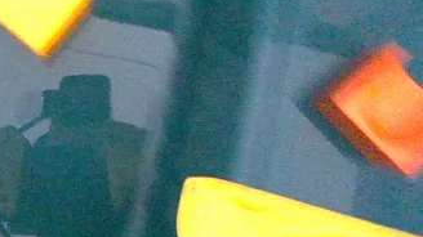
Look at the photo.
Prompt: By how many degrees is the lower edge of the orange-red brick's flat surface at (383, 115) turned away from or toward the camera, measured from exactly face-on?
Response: 2 degrees away

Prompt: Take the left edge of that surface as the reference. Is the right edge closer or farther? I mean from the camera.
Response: farther

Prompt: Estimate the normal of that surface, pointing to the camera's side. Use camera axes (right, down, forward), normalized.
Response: (0.23, 0.06, -0.97)

